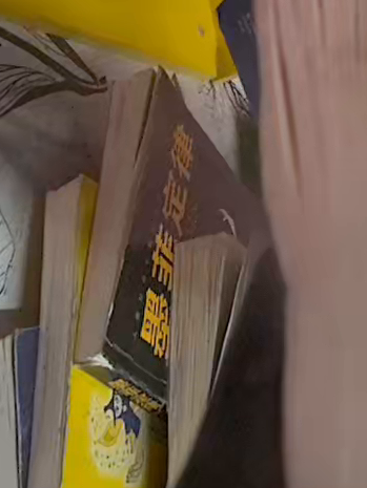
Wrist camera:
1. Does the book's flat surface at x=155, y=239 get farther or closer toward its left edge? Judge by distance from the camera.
Closer.
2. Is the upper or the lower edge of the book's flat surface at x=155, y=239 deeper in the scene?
Upper.
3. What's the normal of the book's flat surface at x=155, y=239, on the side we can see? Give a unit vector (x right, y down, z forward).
(0.89, -0.13, -0.44)
